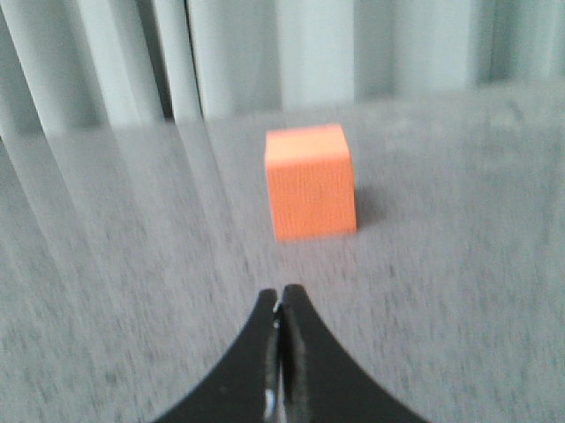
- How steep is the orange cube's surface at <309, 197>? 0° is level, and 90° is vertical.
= 88 degrees
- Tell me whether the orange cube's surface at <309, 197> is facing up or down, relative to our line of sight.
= down
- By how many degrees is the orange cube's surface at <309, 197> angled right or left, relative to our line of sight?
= right by 4 degrees
